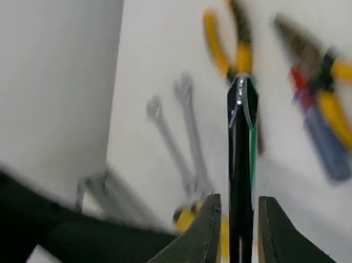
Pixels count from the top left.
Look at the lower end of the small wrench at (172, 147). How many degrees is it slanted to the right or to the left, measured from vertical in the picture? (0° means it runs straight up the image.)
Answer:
Right by 27°.
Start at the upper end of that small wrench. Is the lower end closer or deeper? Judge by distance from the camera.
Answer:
Closer.
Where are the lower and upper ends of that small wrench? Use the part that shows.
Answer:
(196, 195) and (148, 99)
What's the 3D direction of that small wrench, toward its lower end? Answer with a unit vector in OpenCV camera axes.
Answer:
(0.39, 0.75, -0.54)
